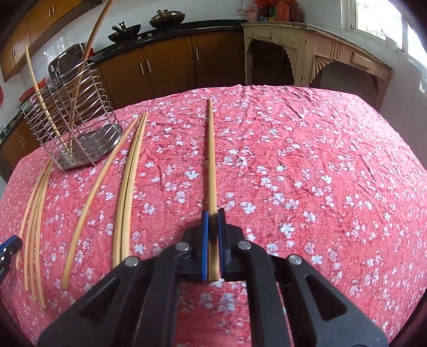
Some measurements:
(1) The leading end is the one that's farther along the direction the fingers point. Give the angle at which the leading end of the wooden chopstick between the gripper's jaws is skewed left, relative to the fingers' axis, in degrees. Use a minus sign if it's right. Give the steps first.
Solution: Ends: upper column 210, row 98; lower column 214, row 280
Axis, lower to upper (right, down, forward): (-0.02, -0.76, 0.65)
Fingers: (0.00, -0.25, 0.97)
Result: 1
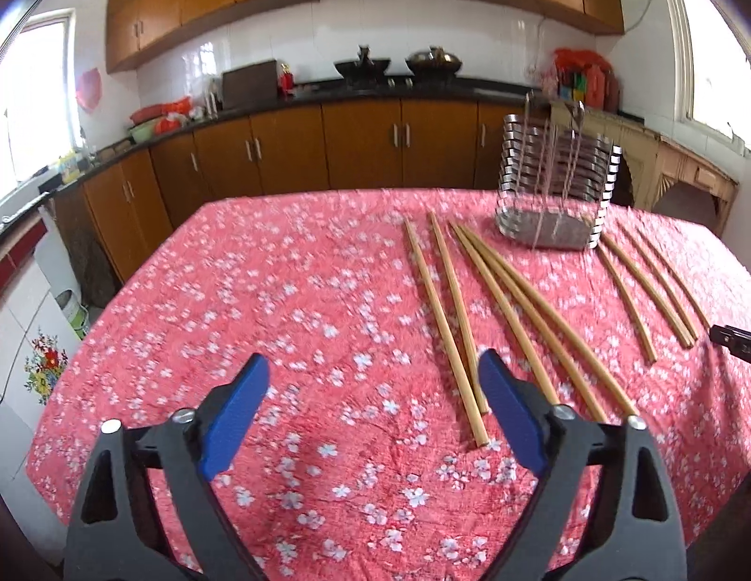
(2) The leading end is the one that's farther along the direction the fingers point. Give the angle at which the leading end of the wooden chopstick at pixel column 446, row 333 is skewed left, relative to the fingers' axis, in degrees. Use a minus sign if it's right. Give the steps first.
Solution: Ends: upper column 404, row 221; lower column 482, row 446
Axis, lower to upper (right, down, forward): (-0.09, -0.64, 0.77)
Fingers: (-0.01, -0.31, 0.95)
Result: 5
